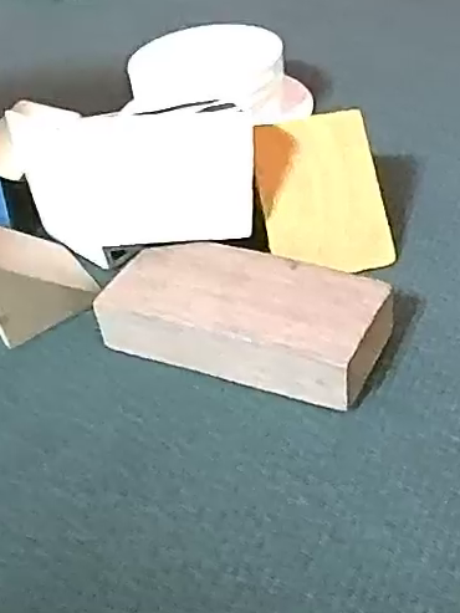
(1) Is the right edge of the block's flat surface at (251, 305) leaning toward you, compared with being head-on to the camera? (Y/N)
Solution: Y
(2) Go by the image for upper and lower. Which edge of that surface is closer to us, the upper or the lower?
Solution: Lower.
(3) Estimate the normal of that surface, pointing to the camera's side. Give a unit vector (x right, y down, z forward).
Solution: [-0.13, -0.72, -0.68]
